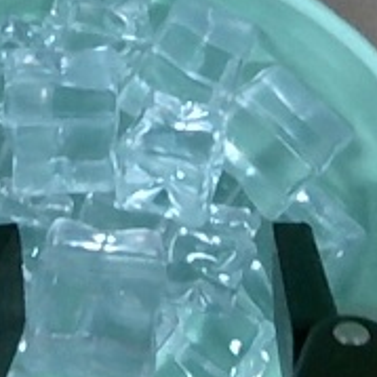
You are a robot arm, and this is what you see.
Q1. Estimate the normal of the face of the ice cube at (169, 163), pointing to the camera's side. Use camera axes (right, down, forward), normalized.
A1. [0.06, 0.39, -0.92]

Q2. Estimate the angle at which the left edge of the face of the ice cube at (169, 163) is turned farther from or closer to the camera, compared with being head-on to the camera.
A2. 2 deg closer

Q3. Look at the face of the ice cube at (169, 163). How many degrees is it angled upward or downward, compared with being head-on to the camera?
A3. 21 deg down

